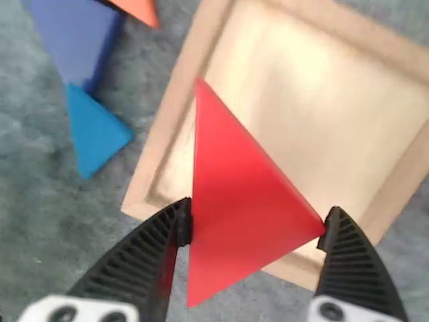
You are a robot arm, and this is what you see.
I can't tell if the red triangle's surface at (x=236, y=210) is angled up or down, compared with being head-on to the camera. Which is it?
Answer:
Down
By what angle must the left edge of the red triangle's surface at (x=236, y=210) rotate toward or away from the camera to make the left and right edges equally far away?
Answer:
Turn it 2° toward the camera
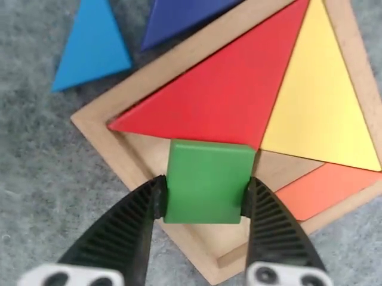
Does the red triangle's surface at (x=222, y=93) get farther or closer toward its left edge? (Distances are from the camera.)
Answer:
Closer
